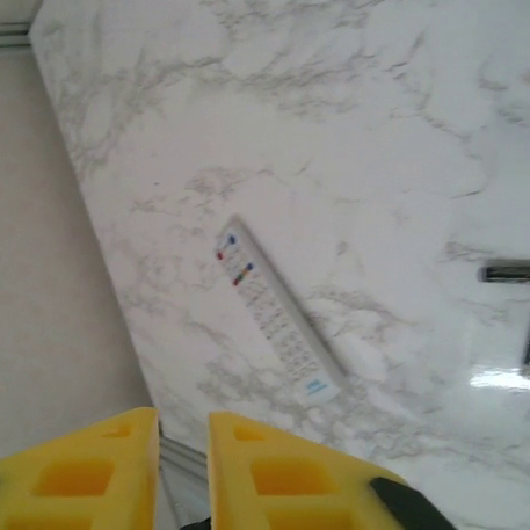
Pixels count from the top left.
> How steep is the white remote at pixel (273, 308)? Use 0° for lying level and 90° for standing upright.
3 degrees
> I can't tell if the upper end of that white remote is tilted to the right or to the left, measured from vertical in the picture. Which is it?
left
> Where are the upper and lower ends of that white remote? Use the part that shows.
(222, 224) and (329, 399)
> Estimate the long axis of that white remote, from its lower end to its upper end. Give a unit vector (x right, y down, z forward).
(-0.51, -0.83, 0.21)
